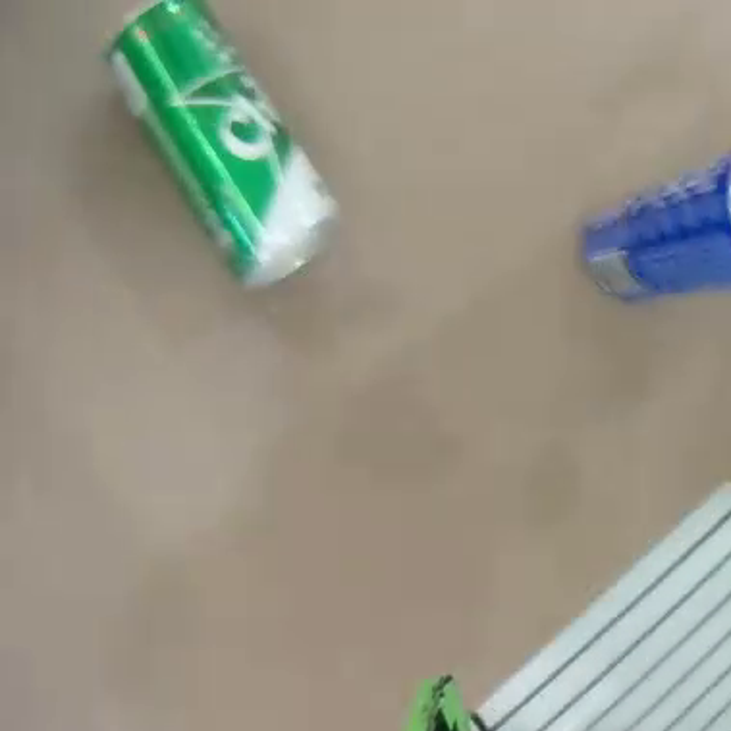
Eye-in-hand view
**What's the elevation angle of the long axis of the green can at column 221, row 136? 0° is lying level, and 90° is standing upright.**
1°

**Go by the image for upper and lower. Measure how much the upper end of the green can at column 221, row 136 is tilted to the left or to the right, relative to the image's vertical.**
to the left by 32°

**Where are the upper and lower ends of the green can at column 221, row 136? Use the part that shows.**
column 145, row 7 and column 304, row 265

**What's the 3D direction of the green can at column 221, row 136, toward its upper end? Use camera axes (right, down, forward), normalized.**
(-0.59, -0.81, -0.04)

